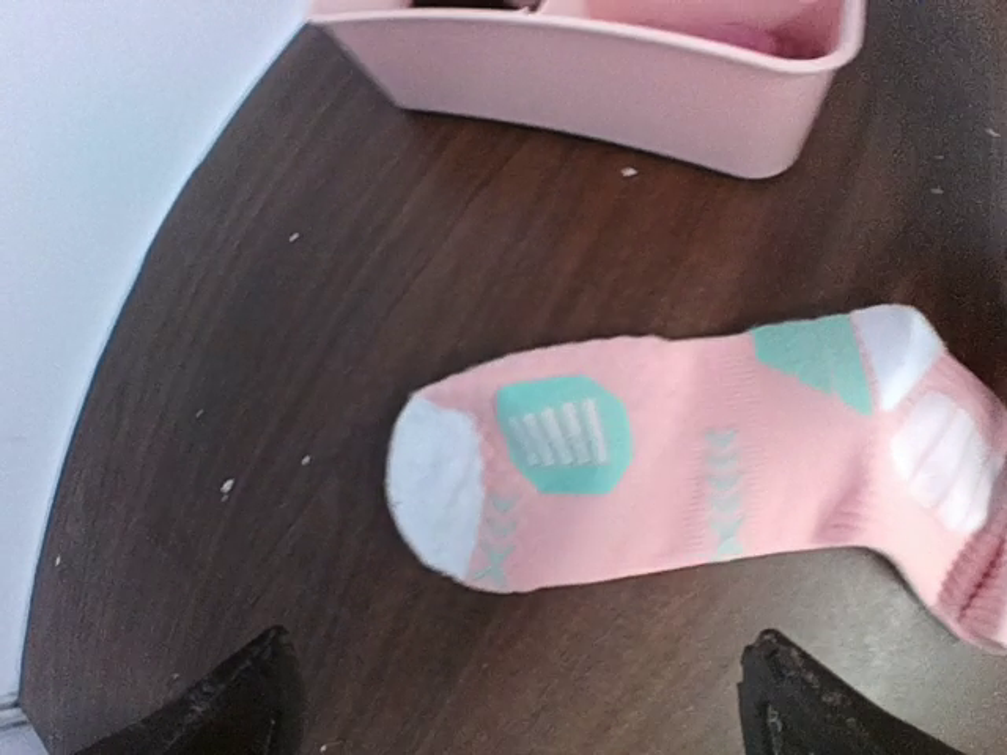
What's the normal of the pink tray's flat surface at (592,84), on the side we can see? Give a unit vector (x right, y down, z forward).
[-0.38, 0.93, -0.05]
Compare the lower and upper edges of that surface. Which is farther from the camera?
lower
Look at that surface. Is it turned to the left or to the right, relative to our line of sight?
left
